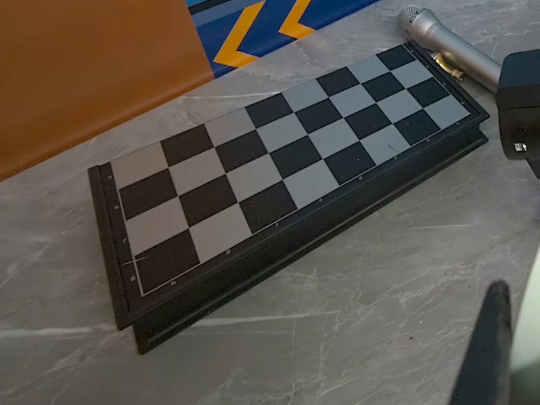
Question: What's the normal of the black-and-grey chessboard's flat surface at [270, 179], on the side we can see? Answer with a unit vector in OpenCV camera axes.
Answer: (-0.25, -0.60, -0.76)

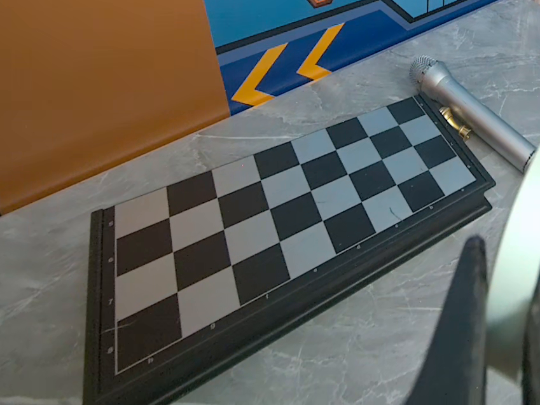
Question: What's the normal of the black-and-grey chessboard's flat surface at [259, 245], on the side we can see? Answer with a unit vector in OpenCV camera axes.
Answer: (-0.18, -0.63, -0.75)

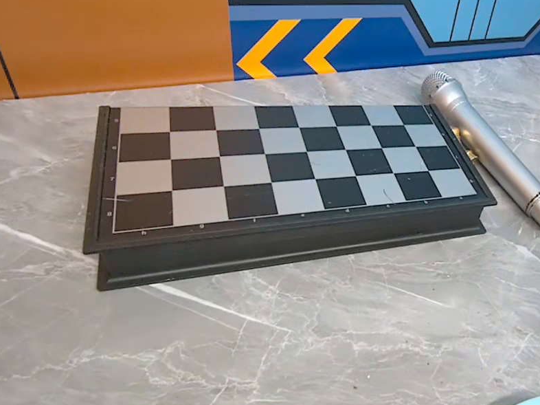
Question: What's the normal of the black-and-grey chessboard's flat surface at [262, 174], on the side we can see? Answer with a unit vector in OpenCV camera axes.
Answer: (-0.01, -0.73, -0.68)

